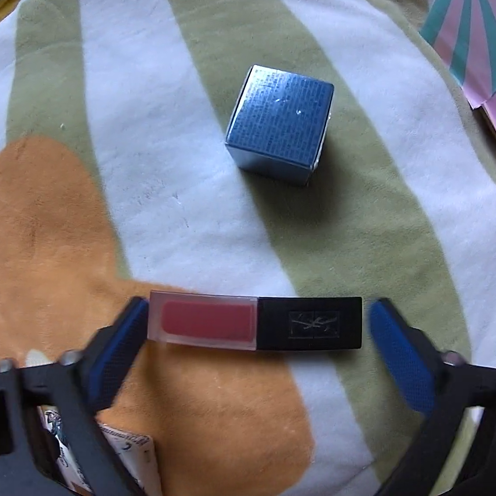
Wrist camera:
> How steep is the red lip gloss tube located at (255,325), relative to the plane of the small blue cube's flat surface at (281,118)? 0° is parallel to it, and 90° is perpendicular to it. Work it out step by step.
Ends: right (362,320); left (148,318)
Axis, left to right (right, down, forward): [1.00, 0.00, -0.07]
Other normal: [-0.09, 0.08, -0.99]
Result: 1 degree
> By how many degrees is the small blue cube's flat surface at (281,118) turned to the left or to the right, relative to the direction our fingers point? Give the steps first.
Normal (right, down, forward): [-0.09, 0.08, -0.99]
Fingers: [0.03, -0.34, 0.94]
Result: 3 degrees to the left
